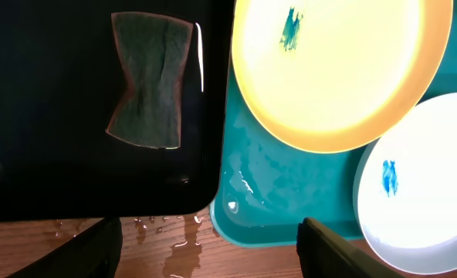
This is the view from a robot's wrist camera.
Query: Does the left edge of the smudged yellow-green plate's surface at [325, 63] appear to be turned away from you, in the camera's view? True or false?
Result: false
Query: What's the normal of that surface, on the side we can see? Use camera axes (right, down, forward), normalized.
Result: (0.24, 0.28, -0.93)
